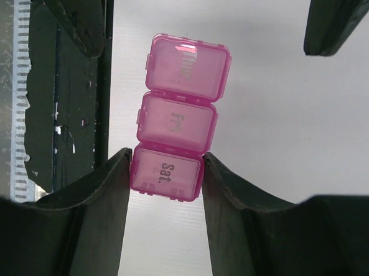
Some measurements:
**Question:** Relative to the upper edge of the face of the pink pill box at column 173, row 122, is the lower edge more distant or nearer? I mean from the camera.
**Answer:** more distant

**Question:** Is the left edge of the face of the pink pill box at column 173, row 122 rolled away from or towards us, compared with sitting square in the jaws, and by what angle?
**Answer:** away from us by 5 degrees

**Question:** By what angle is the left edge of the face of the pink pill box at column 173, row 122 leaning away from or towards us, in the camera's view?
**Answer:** away from us by 5 degrees

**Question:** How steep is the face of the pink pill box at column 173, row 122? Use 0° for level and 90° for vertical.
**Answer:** 12 degrees

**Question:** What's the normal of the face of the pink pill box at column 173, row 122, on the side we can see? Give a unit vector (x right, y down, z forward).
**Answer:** [-0.04, 0.27, -0.96]

